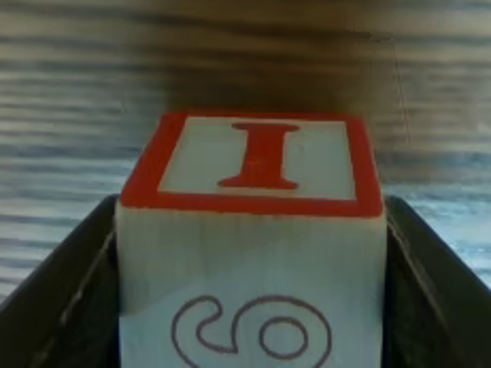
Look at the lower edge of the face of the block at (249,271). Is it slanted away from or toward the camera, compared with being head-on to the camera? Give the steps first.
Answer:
Normal (right, down, forward): [-0.06, 0.41, -0.91]
Result: Away from the camera
